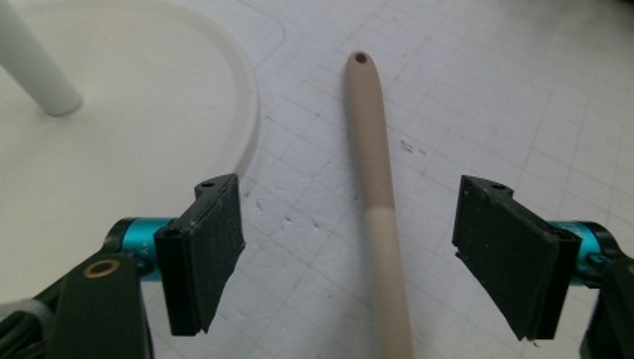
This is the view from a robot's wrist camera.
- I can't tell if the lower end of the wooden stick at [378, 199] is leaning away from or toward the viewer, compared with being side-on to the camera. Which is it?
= Toward
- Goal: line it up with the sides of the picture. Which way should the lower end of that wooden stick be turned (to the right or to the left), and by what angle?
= Turn it 8 degrees left
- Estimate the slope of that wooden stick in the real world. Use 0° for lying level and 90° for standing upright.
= 4 degrees
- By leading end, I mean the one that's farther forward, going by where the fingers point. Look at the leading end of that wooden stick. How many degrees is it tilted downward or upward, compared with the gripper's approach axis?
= 46 degrees up
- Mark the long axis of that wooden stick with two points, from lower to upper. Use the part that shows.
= [399, 358] and [357, 52]
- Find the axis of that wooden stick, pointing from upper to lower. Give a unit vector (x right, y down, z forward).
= [0.05, 0.89, -0.44]
